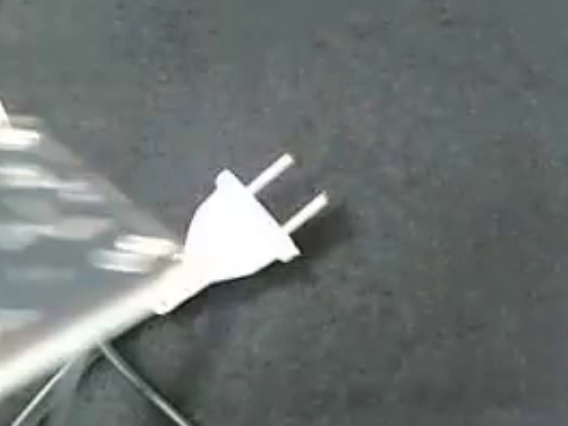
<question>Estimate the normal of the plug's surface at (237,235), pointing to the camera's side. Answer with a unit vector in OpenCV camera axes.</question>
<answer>x=-0.22, y=-0.40, z=-0.89</answer>
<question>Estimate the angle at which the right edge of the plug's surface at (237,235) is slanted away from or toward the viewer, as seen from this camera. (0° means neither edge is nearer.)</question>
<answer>17 deg toward.</answer>
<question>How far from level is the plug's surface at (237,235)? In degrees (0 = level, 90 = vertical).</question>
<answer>2 deg.</answer>
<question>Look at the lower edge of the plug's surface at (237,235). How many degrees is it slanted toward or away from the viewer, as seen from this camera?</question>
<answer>23 deg toward.</answer>
